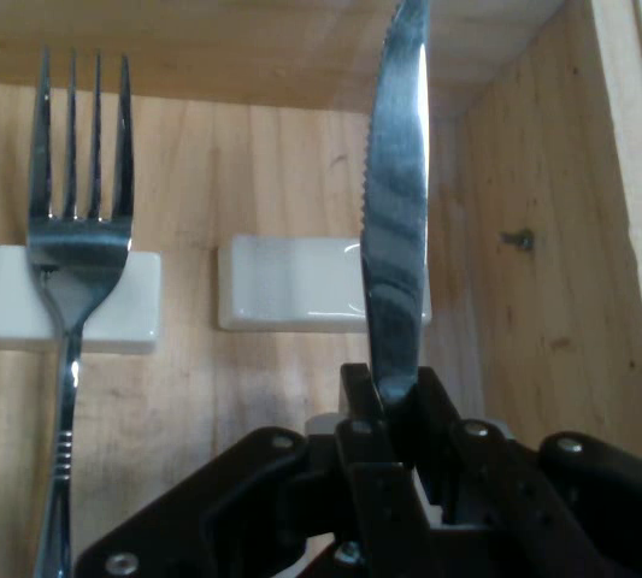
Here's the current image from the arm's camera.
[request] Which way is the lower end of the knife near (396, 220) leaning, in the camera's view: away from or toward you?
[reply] away
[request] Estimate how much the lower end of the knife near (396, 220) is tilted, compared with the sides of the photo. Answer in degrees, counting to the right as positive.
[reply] -1
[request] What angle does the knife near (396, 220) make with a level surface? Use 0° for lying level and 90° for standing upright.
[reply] 30 degrees
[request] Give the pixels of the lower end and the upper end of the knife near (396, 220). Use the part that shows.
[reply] (392, 426) and (401, 0)
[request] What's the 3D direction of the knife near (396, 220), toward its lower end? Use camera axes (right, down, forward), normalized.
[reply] x=0.00, y=0.97, z=0.23
